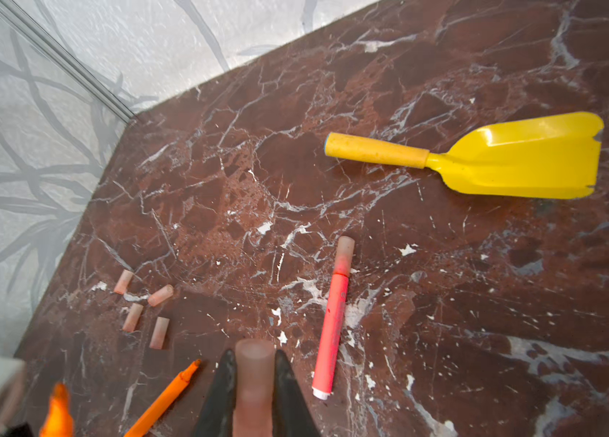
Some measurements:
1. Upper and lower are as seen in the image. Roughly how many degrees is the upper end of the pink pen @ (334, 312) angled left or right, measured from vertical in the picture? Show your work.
Ends: upper (347, 236); lower (319, 398)
Result: right by 10 degrees
